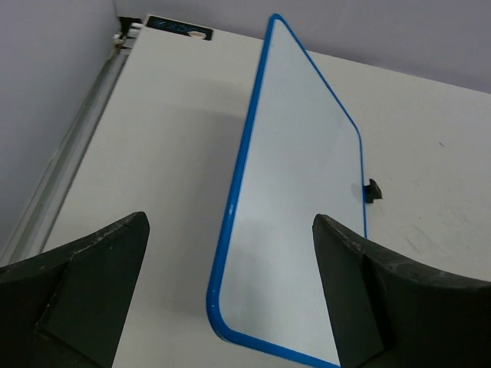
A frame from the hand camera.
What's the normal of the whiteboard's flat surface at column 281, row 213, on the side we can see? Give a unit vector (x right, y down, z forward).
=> x=0.77, y=-0.25, z=-0.59
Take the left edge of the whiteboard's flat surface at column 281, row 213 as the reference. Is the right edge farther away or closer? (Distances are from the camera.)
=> Farther away.
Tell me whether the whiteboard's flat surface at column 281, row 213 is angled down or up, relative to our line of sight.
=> Up.
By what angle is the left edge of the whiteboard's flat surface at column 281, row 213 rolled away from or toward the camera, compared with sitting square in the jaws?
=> Toward by 50°.
